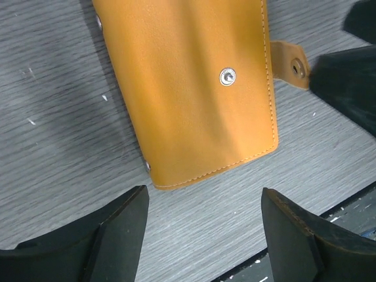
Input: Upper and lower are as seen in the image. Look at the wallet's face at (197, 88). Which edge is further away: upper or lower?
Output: Lower.
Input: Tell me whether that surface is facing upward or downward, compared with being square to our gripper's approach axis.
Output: Up.
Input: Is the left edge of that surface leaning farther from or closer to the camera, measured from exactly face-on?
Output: Closer.
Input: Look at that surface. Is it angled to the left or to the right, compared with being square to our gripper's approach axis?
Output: Right.
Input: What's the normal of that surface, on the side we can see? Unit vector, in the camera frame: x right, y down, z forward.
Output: x=0.29, y=0.38, z=-0.88
